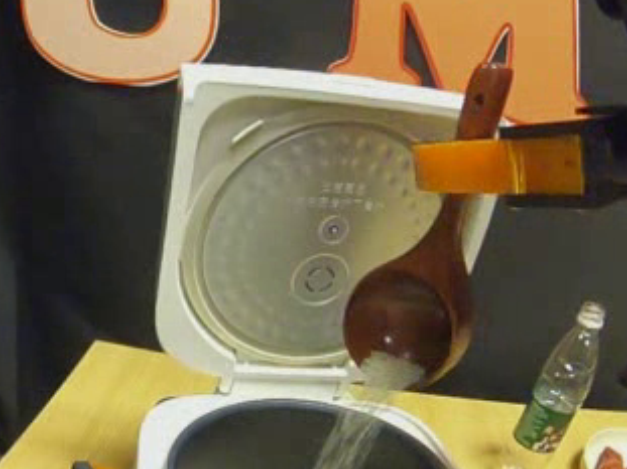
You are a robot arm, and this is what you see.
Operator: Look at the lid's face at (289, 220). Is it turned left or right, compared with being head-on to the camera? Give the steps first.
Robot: Normal (right, down, forward): [0.22, 0.45, -0.87]
Result: Right.
